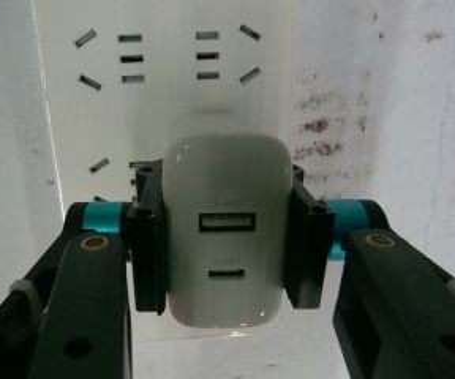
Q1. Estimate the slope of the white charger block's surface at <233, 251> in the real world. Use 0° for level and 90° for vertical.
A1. 3°

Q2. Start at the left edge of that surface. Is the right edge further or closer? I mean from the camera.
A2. further

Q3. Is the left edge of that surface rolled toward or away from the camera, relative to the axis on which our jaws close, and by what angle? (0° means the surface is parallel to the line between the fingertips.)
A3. 2° toward the camera

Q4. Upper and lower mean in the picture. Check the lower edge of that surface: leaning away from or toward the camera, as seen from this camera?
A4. away from the camera

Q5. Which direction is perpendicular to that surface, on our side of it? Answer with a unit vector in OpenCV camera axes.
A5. (0.16, 0.23, -0.96)

